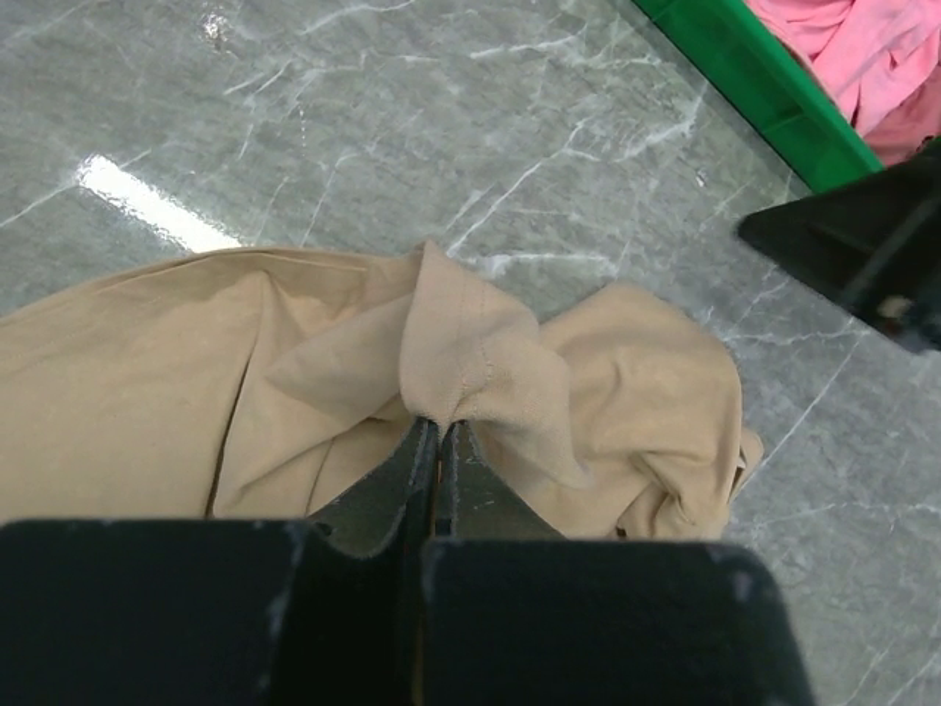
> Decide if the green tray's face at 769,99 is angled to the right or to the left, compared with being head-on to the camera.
to the left
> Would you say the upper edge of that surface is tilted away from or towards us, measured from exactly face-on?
towards us
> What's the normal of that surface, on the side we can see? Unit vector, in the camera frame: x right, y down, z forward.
x=-0.53, y=0.84, z=-0.09
